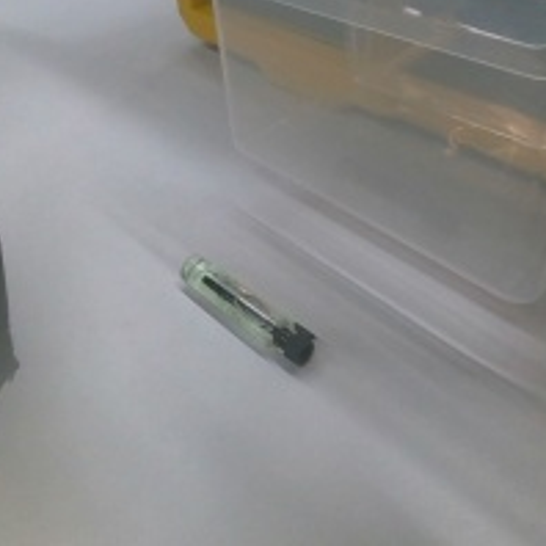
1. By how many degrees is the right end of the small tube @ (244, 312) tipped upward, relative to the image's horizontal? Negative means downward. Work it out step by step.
Ends: right (308, 359); left (182, 266)
Result: -37
